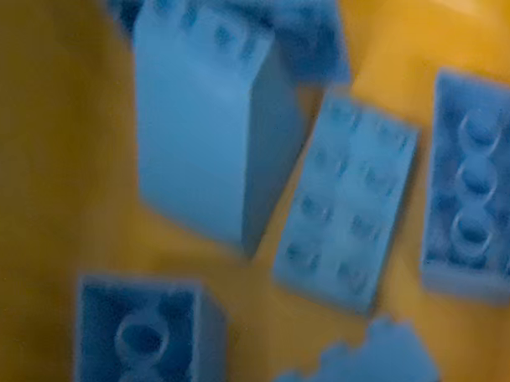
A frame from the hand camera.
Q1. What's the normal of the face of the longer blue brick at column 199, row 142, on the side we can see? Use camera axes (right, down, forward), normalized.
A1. [-0.52, 0.17, -0.84]

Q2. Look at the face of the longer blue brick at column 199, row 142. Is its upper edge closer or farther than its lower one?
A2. closer

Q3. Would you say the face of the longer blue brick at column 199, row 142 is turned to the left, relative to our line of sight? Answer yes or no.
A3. yes

